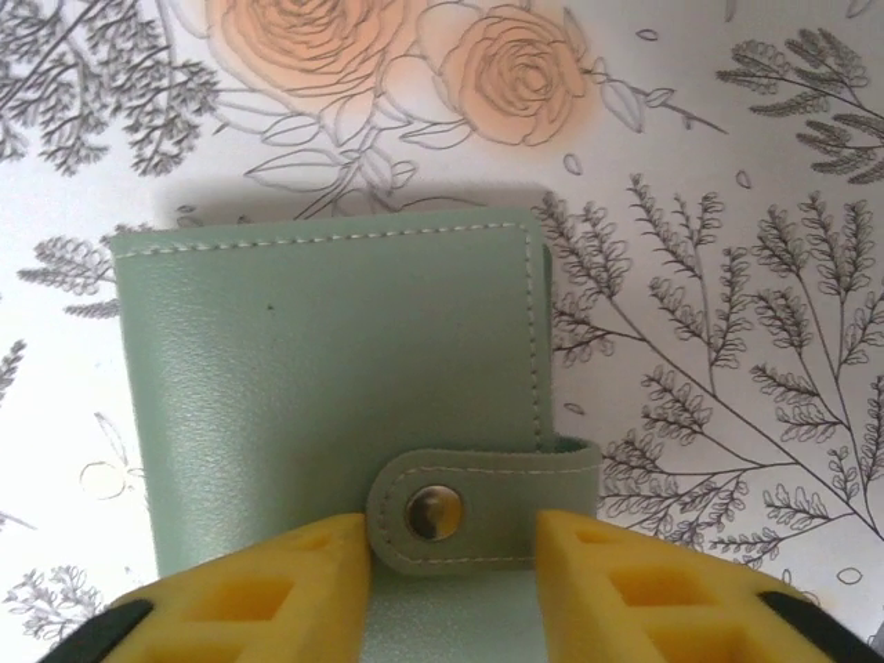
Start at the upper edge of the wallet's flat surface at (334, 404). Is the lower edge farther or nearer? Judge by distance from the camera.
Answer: farther
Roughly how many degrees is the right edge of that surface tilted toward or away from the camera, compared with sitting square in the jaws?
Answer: 4 degrees away
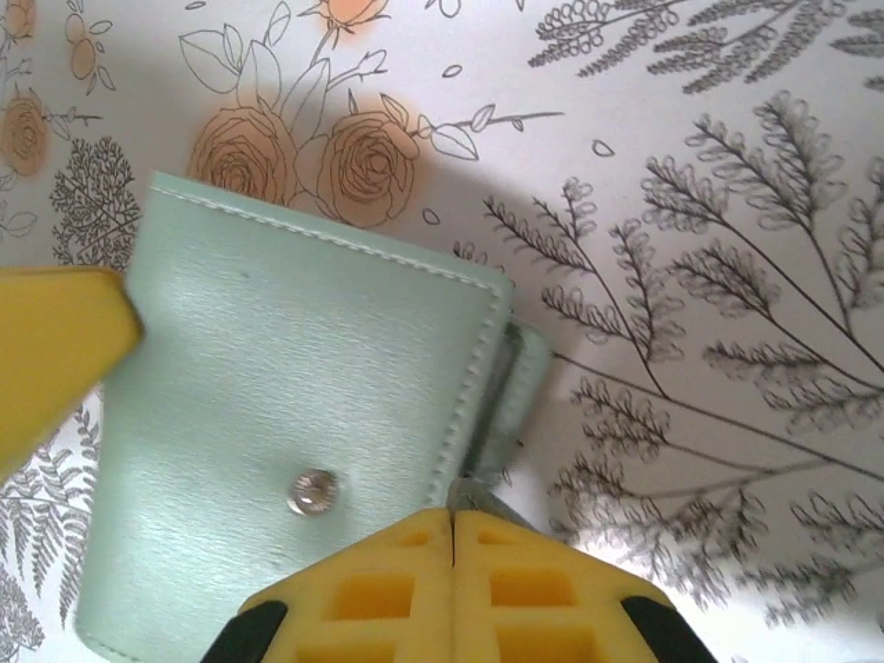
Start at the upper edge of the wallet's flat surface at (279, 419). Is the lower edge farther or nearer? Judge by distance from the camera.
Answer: farther
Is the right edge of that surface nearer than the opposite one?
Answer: yes
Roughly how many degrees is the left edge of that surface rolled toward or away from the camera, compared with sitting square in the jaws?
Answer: 7 degrees away
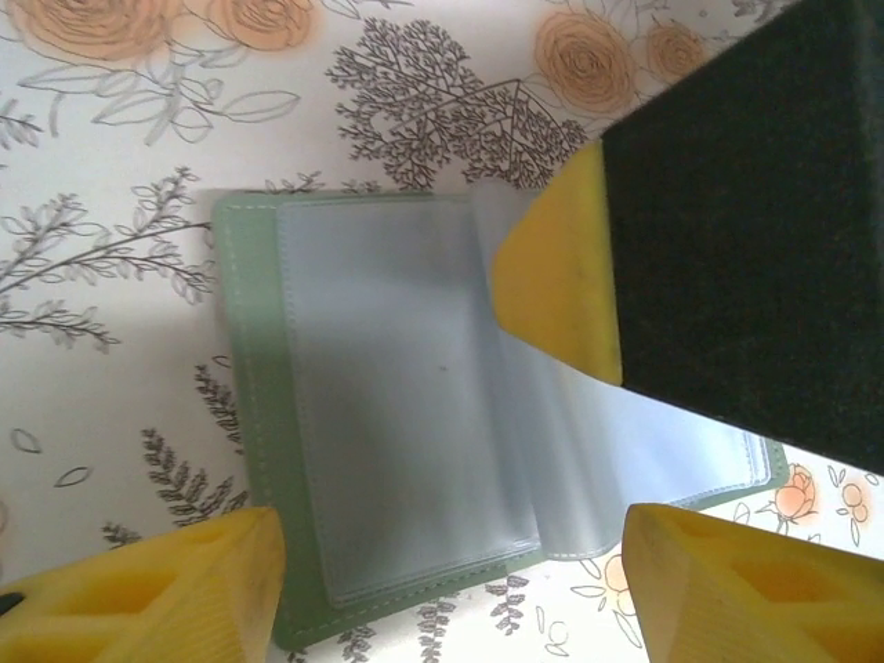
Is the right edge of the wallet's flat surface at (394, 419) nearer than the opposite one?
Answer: no
